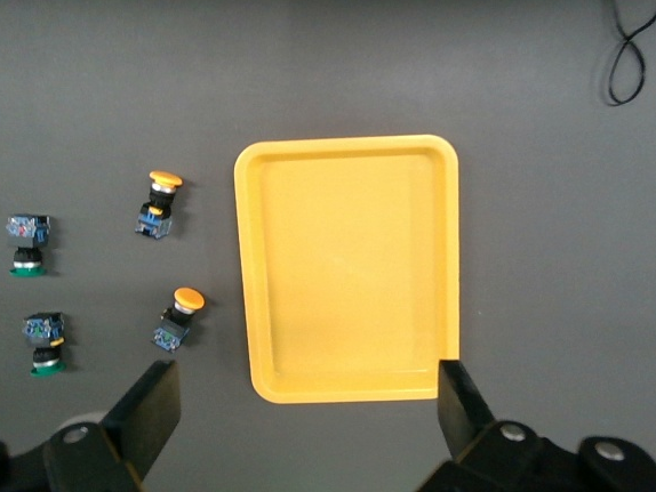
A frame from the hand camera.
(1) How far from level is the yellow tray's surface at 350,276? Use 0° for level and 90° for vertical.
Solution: 0°
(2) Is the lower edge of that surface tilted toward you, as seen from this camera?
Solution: no
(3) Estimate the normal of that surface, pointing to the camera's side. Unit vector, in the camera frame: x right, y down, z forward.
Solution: (-0.04, 0.21, -0.98)
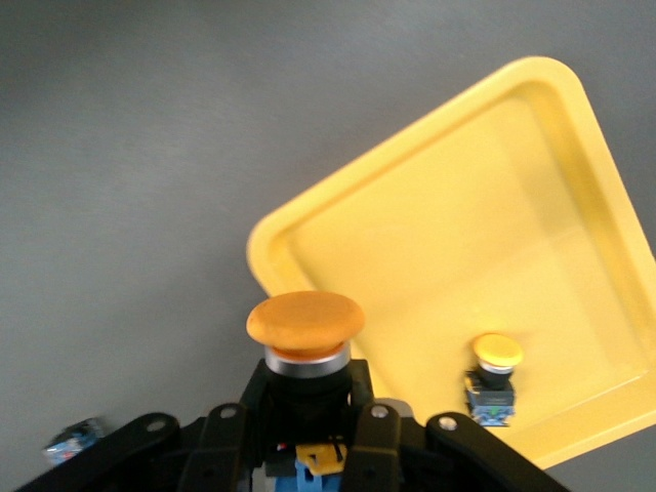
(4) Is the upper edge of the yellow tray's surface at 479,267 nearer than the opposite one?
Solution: yes
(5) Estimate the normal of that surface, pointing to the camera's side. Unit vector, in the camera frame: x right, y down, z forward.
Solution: (-0.05, 0.32, -0.94)
